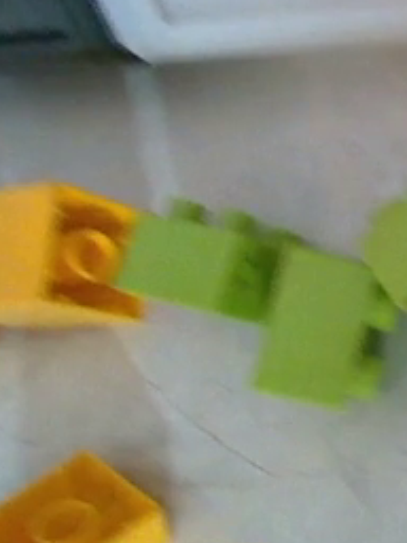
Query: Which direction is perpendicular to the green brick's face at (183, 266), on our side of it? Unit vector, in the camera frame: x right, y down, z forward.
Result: [-0.66, -0.21, -0.72]
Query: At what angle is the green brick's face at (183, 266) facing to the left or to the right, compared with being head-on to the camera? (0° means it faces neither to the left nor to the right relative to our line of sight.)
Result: 44° left
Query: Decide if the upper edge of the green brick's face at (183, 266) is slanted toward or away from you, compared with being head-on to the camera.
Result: away
